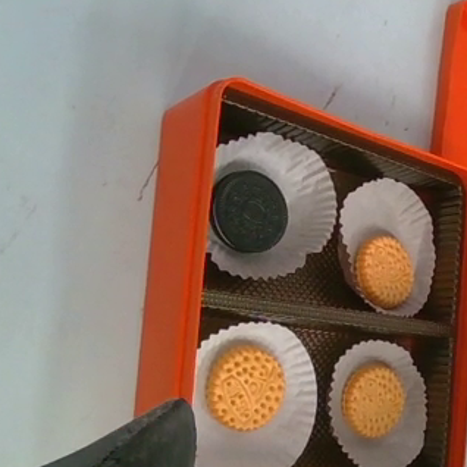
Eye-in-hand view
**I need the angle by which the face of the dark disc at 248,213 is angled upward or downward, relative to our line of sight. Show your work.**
Normal (right, down, forward): [0.47, -0.12, -0.88]
Result: up by 9 degrees

